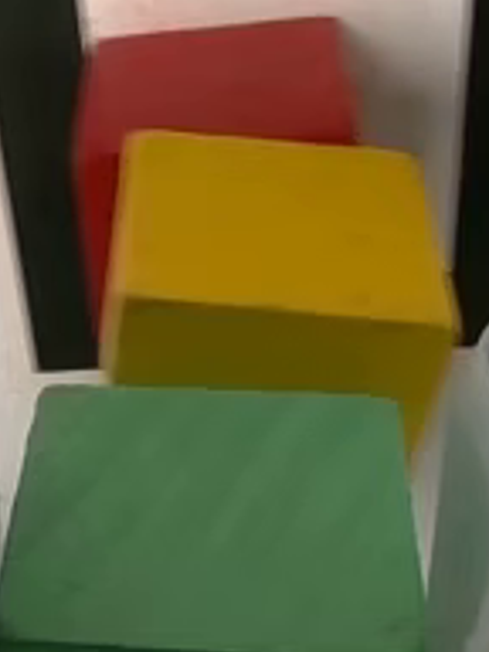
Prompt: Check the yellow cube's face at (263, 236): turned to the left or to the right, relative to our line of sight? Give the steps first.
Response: Normal (right, down, forward): (0.12, -0.77, -0.62)
Result: right

